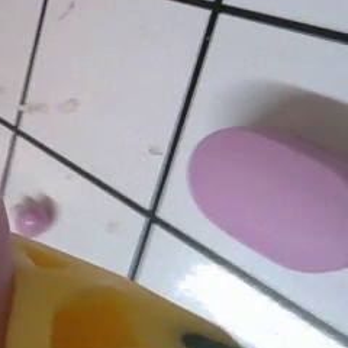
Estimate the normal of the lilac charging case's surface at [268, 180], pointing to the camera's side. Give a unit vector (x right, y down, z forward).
[-0.47, 0.15, -0.87]

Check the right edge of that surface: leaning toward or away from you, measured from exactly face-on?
toward

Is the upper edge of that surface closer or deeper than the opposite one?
closer

